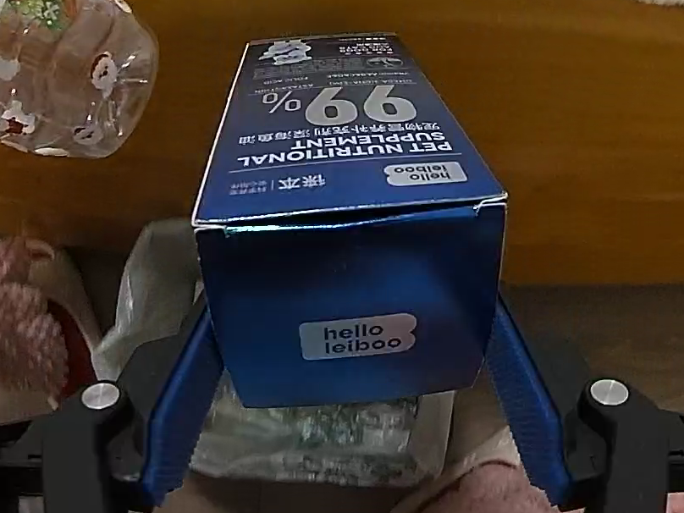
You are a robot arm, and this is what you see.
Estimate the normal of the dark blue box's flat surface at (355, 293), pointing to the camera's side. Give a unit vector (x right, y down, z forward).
(0.09, 0.57, -0.82)
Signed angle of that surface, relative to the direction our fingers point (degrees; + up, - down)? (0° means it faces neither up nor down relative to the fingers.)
-9
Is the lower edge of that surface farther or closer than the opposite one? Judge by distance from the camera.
farther
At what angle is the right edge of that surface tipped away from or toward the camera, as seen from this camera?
8 deg away
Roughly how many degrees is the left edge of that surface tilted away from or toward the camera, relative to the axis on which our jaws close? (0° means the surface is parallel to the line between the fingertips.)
6 deg toward
